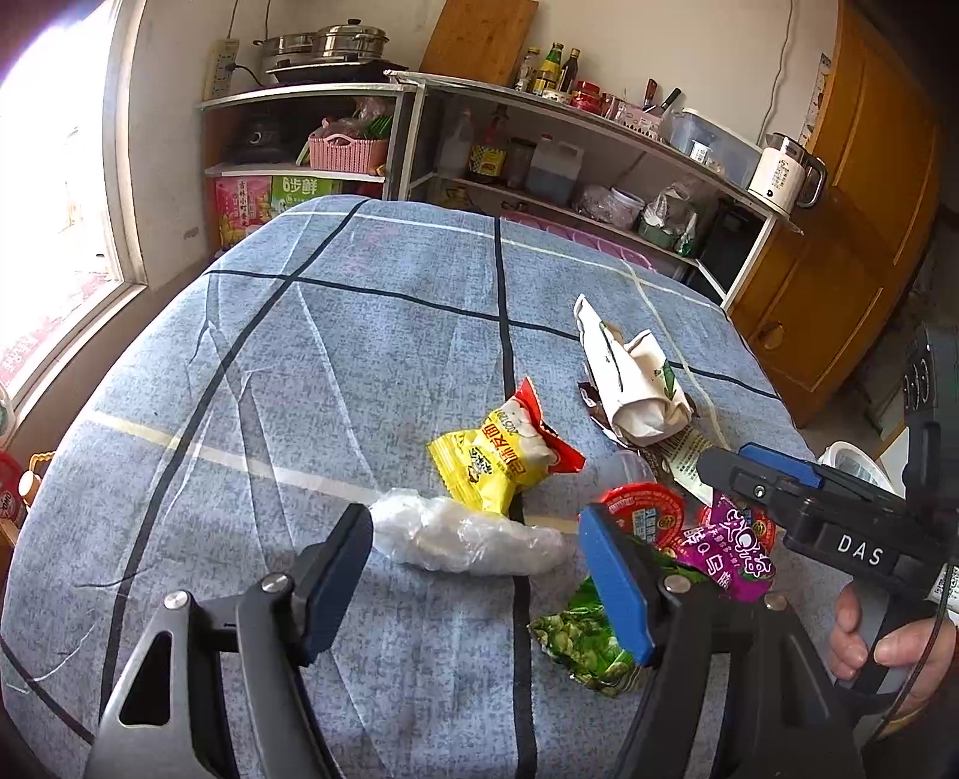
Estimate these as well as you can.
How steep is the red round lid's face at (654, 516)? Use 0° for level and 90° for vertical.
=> 66°
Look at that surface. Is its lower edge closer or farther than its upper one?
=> farther
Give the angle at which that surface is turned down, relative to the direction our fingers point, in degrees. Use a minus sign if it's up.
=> 6
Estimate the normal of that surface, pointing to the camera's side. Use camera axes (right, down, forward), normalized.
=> x=-0.10, y=0.30, z=-0.95
